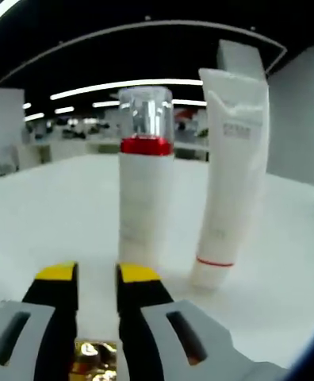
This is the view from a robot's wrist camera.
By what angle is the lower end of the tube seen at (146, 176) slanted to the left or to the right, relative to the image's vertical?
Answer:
Left by 3 deg
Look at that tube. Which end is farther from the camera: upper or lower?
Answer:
Lower
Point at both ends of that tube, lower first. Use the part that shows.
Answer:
(136, 266) and (146, 86)
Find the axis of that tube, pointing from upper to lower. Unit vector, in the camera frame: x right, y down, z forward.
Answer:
[-0.09, 0.97, 0.23]
